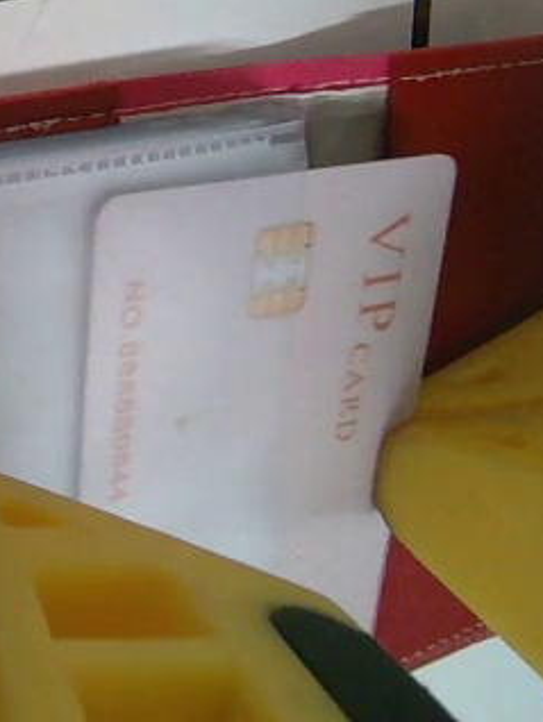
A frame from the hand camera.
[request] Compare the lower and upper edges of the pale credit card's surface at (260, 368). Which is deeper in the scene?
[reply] the lower edge
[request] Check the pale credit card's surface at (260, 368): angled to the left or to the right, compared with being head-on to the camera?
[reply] right
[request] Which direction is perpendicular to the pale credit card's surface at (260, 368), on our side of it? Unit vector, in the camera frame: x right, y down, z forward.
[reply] [0.69, 0.38, -0.61]
